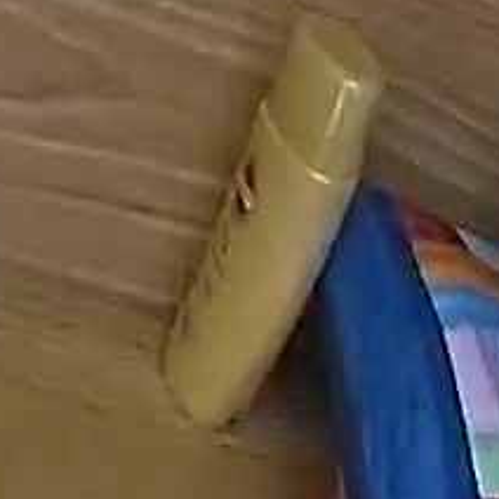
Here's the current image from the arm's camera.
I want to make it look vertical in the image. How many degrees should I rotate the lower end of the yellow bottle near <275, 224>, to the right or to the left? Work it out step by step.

Ends: lower <187, 416>; upper <349, 27>
Result: turn it right by 23 degrees

